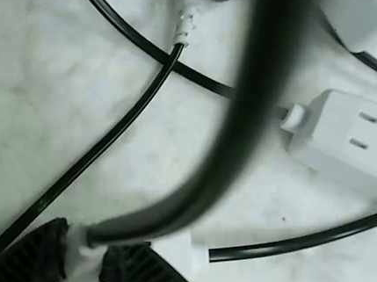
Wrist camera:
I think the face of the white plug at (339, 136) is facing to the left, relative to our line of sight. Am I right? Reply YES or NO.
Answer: NO
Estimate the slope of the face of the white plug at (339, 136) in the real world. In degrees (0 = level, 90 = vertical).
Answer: 12 deg
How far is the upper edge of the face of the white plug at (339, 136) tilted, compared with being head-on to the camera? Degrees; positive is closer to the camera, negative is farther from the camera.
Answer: -5
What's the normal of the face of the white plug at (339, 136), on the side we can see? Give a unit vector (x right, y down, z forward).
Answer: [0.11, -0.08, -0.99]
